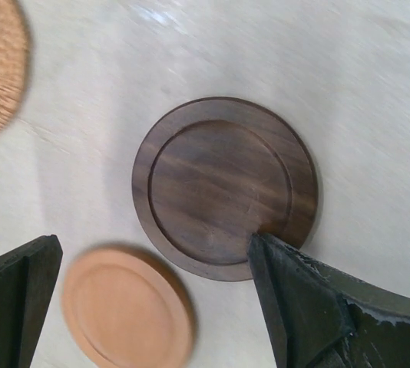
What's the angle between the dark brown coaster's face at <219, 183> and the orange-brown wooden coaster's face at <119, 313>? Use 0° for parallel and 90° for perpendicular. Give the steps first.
Normal (right, down, forward): (-0.30, 0.18, -0.93)
Other normal: (-0.30, 0.23, -0.93)
Result: 3 degrees
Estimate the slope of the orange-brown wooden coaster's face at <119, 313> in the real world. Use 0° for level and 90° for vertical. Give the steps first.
Normal (right, down, forward): (-0.30, 0.23, -0.93)
Up: (-0.29, 0.20, -0.94)
Result: 2 degrees
